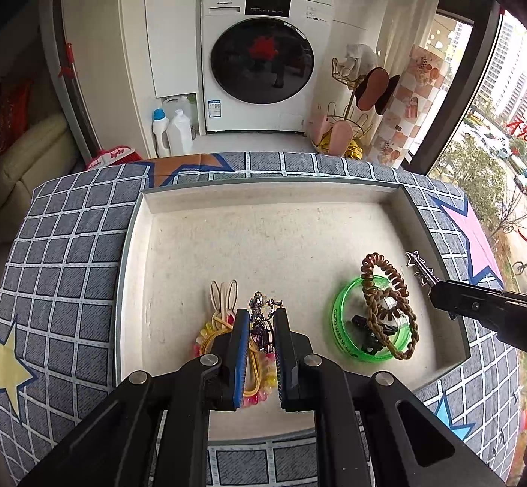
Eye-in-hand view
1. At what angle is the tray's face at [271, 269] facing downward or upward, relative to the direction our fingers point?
Up by 44°.
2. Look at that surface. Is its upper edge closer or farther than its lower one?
Farther.
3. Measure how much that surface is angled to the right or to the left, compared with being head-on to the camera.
Right by 7°.
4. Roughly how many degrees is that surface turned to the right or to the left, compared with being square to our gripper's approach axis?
Right by 4°.
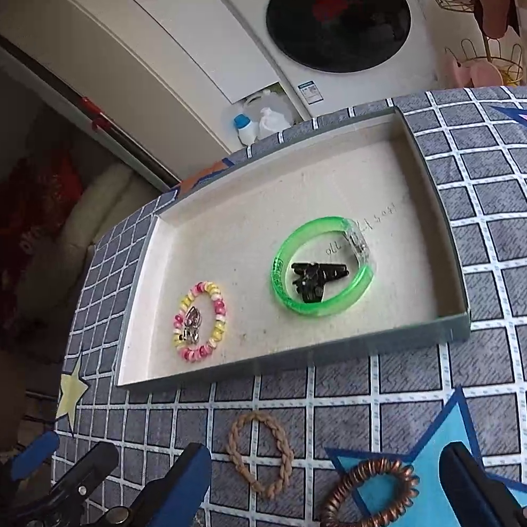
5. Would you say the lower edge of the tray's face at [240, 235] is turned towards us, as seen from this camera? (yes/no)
Yes.
